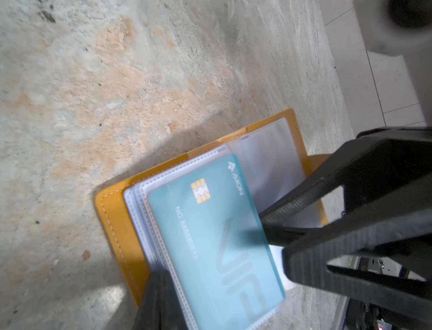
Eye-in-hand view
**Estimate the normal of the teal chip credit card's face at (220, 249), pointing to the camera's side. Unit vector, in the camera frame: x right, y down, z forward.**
(0.55, -0.10, -0.83)

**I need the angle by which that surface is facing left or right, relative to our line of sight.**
right by 35 degrees

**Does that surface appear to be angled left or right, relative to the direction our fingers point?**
right

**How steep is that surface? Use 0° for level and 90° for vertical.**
18 degrees

